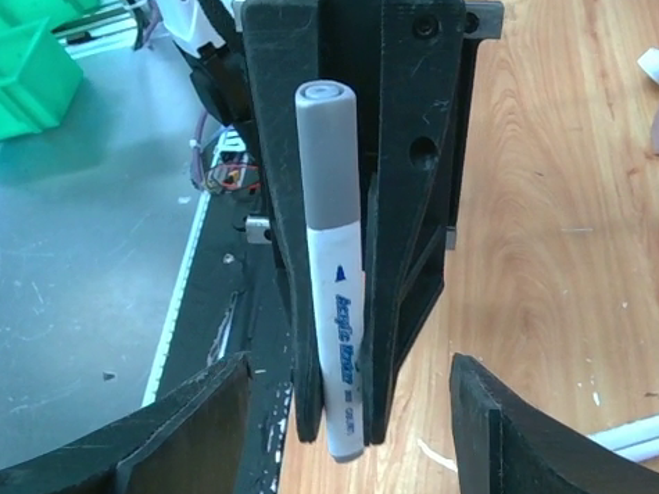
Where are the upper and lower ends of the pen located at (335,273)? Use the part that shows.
(323,80) and (347,462)

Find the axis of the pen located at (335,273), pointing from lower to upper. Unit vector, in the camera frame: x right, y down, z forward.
[-0.05, -0.83, -0.55]

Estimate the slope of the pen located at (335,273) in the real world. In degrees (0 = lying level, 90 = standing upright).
65°

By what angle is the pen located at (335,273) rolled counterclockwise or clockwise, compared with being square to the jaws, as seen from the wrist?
Counterclockwise by 1°

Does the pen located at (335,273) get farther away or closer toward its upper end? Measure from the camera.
Closer

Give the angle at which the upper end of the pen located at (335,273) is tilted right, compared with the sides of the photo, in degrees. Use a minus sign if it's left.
-4

